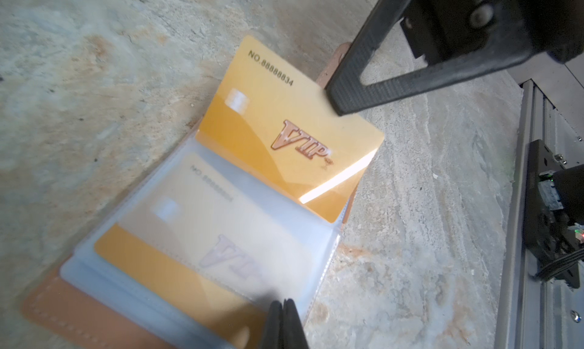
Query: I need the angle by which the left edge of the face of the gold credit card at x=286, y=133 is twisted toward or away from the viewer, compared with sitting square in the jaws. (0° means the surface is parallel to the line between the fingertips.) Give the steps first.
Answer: Normal (right, down, forward): x=0.00, y=0.11, z=-0.99
Line between the fingertips: x=1.00, y=0.00, z=0.06
Result: 4° away
